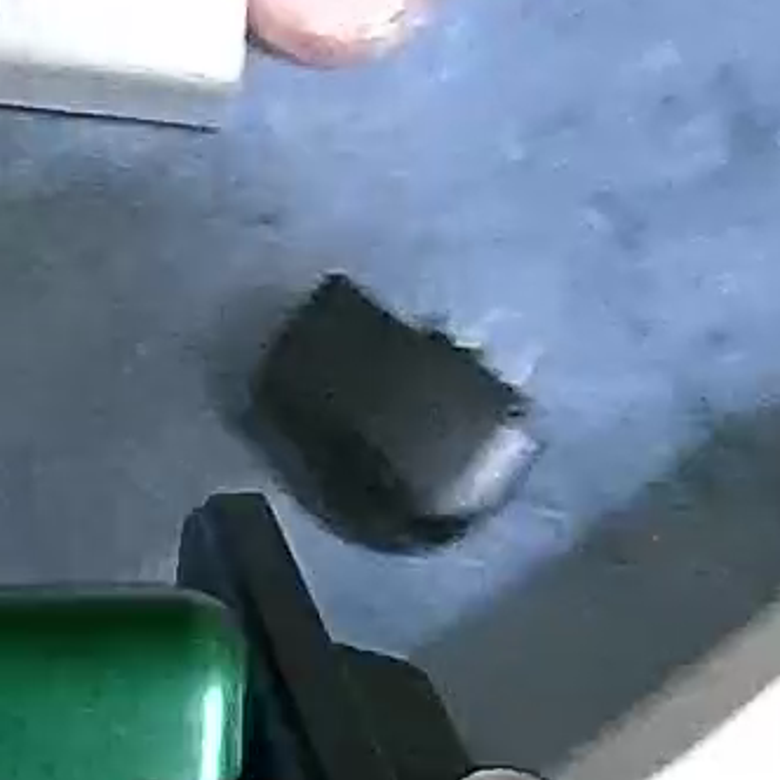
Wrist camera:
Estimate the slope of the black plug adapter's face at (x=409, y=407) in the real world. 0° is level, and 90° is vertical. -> 5°
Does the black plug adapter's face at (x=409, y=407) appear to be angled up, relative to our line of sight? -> Yes
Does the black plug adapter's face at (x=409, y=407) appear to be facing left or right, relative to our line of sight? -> Right
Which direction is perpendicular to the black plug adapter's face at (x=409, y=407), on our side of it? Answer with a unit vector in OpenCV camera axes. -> (0.19, -0.24, -0.95)
